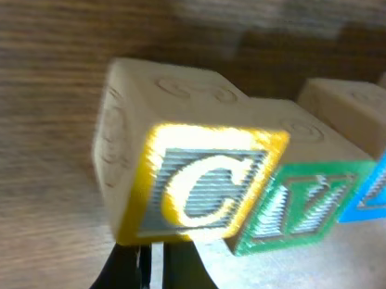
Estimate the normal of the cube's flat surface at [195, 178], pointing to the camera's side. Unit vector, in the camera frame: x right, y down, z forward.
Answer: [0.36, 0.54, -0.76]
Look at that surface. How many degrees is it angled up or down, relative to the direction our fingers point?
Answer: Down by 5°.
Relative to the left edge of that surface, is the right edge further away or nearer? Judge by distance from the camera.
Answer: Further away.
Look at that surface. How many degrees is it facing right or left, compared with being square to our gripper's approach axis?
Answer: Right by 14°.
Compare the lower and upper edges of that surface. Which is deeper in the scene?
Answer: The lower edge.
